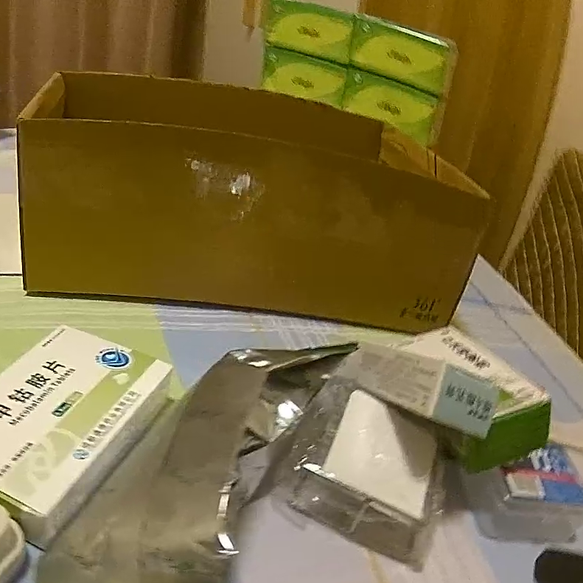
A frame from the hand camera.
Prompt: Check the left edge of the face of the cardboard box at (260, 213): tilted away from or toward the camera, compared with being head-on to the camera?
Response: toward the camera

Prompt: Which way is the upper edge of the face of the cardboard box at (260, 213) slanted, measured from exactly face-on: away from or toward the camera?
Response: toward the camera

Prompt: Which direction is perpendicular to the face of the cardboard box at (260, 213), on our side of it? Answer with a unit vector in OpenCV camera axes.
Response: [0.22, 0.52, -0.82]

